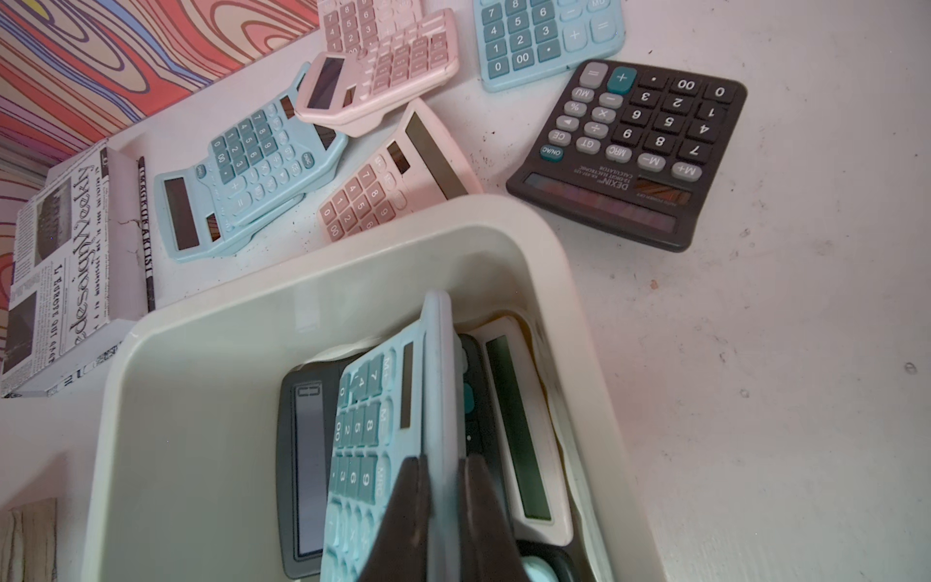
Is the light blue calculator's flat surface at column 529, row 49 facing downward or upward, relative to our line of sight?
Upward
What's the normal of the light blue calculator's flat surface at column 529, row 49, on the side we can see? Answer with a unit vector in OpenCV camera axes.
(-0.24, -0.11, -0.96)
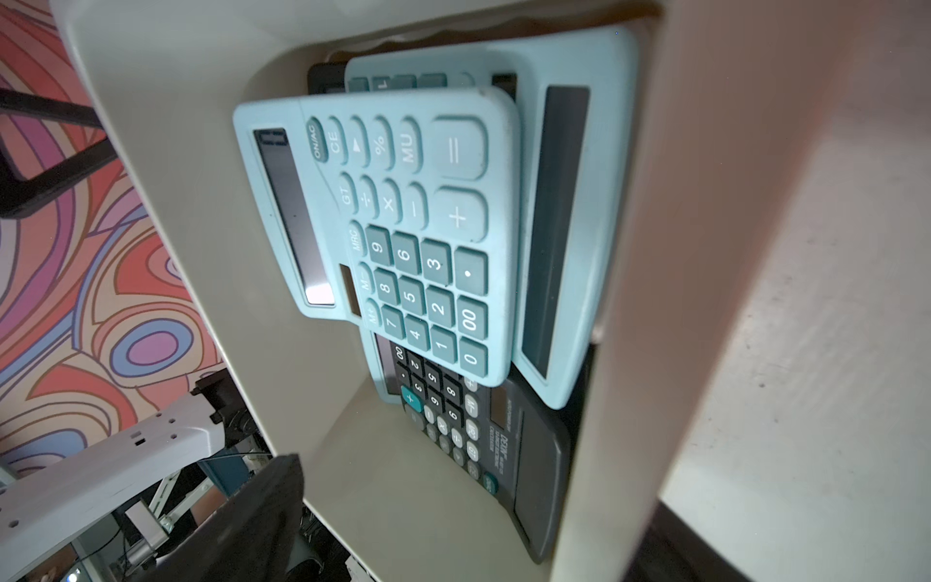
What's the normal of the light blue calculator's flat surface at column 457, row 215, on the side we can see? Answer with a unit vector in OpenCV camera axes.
(-0.48, 0.46, -0.74)
